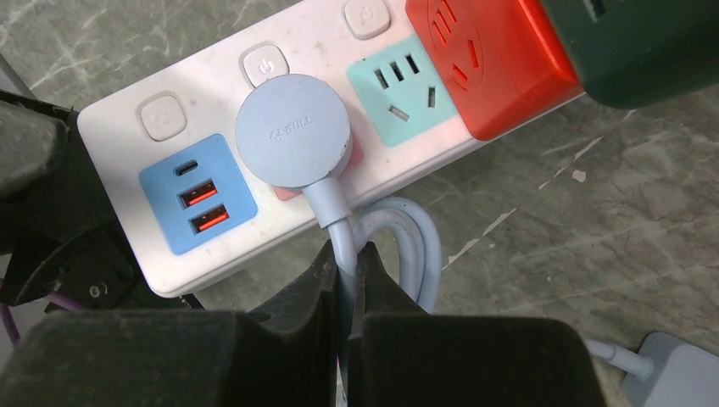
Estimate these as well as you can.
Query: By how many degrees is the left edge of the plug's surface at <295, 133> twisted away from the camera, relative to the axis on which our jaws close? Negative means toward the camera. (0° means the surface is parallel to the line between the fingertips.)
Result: 0
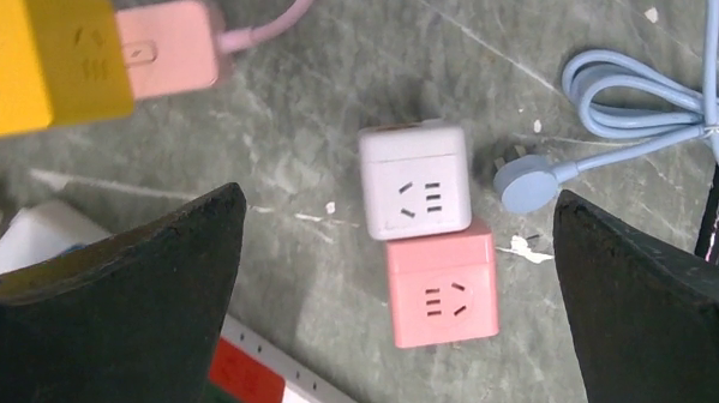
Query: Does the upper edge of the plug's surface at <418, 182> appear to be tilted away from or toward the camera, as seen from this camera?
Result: Toward the camera.
